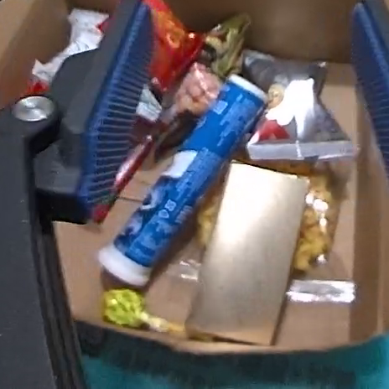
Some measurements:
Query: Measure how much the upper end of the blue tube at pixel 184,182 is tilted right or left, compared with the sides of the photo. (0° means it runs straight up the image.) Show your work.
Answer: Ends: upper 250,83; lower 115,278
Result: Right by 35 deg.
